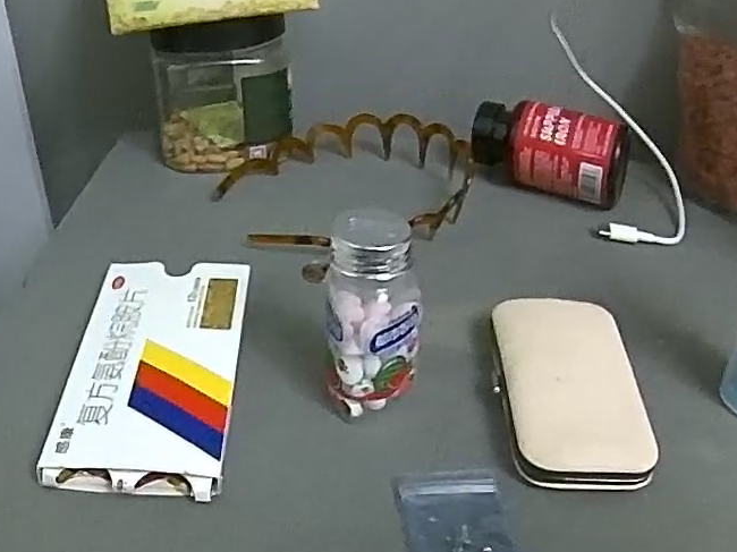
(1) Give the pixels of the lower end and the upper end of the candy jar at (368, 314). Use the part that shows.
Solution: (369, 418) and (365, 210)
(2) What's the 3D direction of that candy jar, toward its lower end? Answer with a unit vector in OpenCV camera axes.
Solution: (0.01, 0.90, 0.44)
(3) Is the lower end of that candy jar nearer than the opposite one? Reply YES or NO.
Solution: NO
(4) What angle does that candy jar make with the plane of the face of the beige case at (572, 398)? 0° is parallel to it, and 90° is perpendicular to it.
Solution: 79 deg
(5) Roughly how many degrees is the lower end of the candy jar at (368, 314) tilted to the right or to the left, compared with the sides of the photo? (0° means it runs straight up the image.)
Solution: 1 deg to the right
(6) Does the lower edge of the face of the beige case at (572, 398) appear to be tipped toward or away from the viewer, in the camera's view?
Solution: Toward the viewer
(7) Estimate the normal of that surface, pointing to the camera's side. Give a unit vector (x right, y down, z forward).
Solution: (0.03, -0.80, -0.60)
